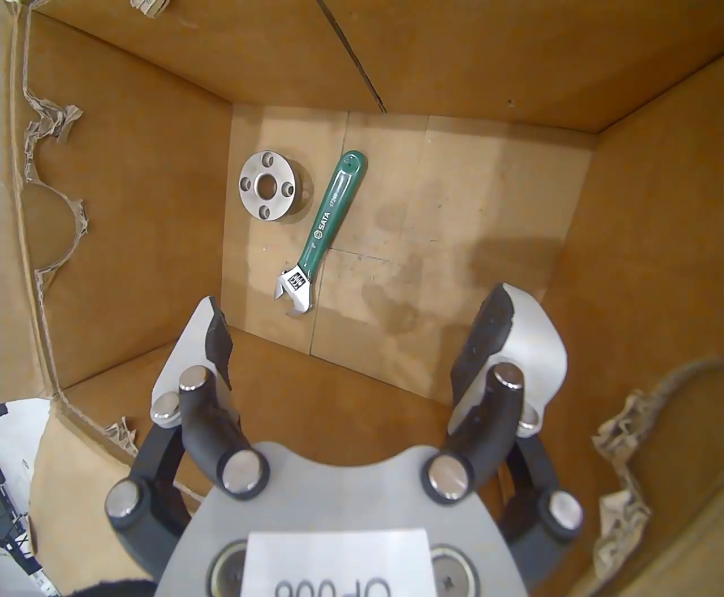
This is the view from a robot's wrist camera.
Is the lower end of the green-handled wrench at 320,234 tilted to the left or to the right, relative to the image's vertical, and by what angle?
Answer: left by 25 deg
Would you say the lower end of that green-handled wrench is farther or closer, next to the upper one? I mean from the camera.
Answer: farther
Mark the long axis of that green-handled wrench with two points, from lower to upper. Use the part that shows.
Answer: 284,312 and 359,152
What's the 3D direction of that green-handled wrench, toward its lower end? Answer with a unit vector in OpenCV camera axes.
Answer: [-0.47, 0.80, 0.38]
